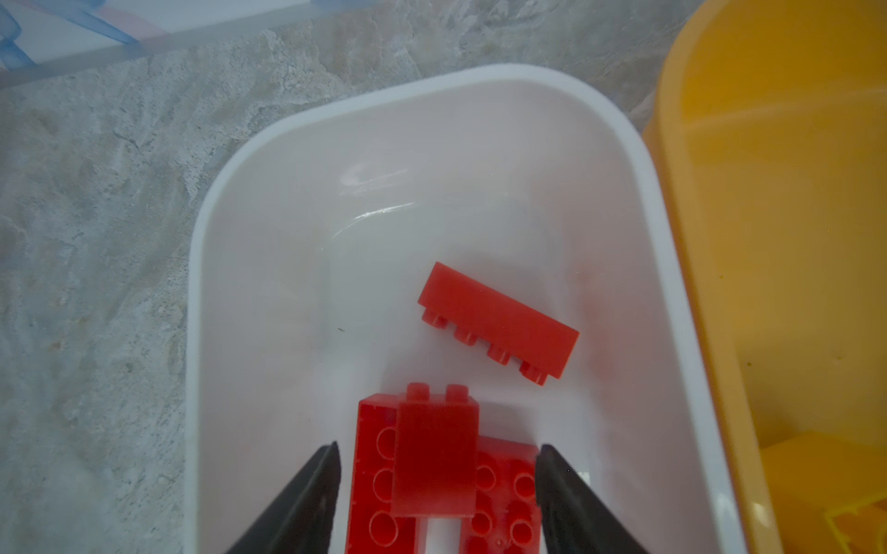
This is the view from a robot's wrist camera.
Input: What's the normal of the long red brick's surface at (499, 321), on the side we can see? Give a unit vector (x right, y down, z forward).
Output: [-0.16, -0.15, -0.98]
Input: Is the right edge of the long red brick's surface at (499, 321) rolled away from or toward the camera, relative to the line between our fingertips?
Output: Toward.
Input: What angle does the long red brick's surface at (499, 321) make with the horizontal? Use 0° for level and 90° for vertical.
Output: 1 degree.
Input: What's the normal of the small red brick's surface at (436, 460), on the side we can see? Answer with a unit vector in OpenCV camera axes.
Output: [0.07, -0.17, -0.98]
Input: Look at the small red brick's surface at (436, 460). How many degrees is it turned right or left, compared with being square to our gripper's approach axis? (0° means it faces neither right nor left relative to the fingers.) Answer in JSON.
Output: {"direction": "right", "degrees": 3}
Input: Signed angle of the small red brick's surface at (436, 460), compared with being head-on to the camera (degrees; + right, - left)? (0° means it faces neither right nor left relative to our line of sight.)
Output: 3
